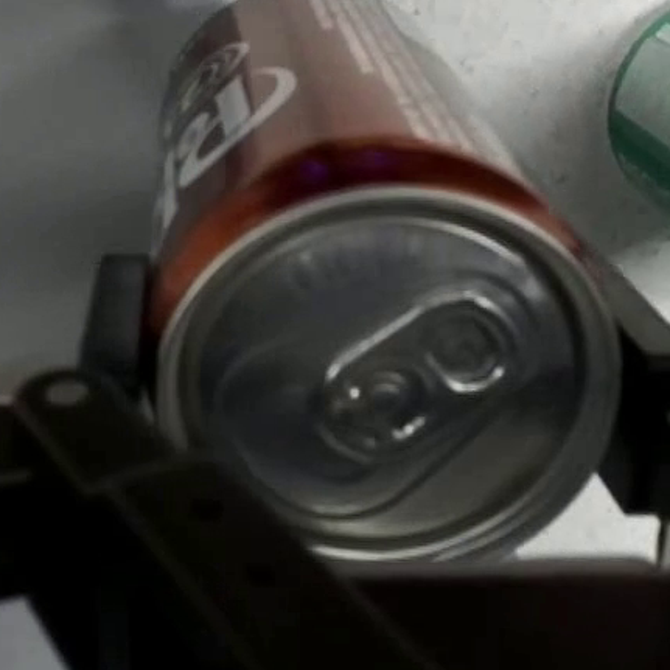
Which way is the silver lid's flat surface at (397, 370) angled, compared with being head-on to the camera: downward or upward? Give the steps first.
Normal (right, down, forward): [0.11, 0.39, -0.91]
Result: downward
